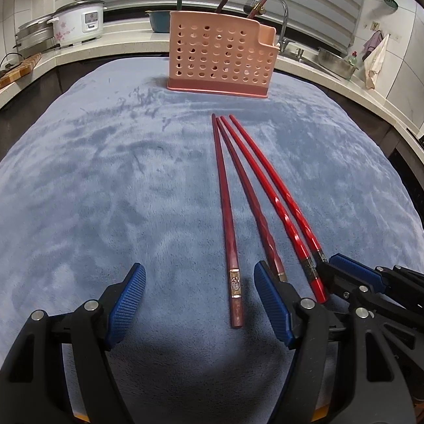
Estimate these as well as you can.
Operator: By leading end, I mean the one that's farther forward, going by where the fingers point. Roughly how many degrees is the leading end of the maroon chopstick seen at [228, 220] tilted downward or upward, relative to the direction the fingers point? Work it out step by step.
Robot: Ends: upper [212, 113]; lower [238, 328]
Axis, lower to upper (right, down, forward): (-0.06, -0.83, 0.55)
Fingers: (-0.08, -0.27, 0.96)
Result: 41° up
